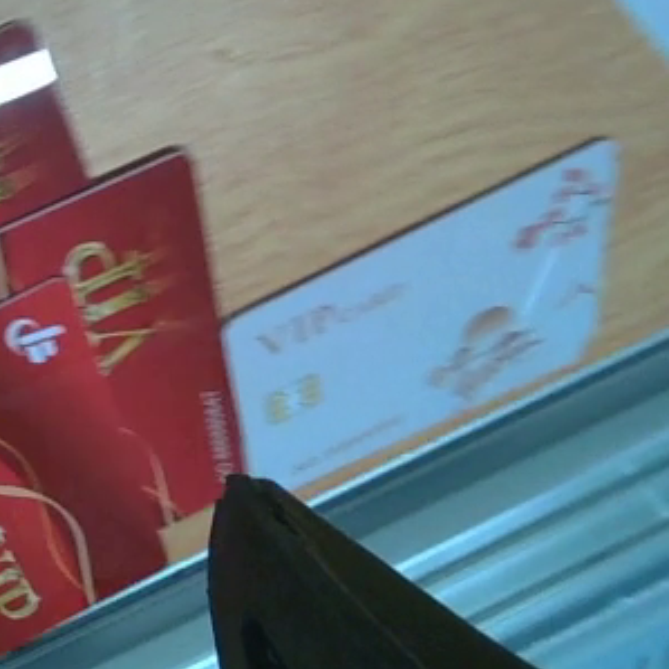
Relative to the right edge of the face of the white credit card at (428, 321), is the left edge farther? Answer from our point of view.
Nope
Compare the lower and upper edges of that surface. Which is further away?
The lower edge
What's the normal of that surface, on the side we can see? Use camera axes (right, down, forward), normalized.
x=0.59, y=0.55, z=-0.59
